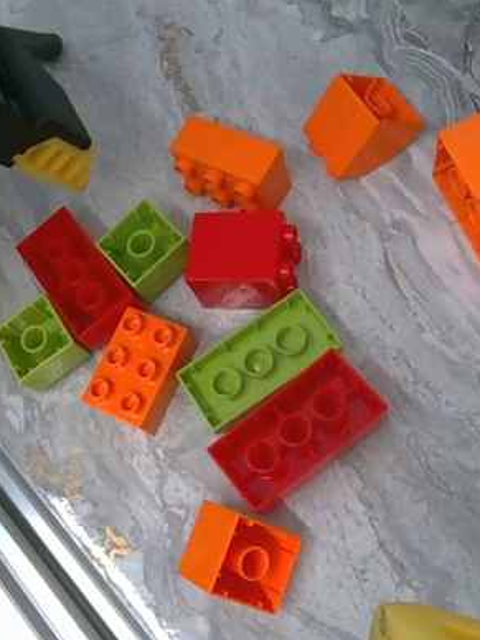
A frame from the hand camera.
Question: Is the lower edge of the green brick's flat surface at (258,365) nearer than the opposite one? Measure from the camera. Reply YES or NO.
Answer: YES

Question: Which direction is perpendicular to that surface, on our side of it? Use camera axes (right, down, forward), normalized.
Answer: (-0.22, -0.38, -0.90)

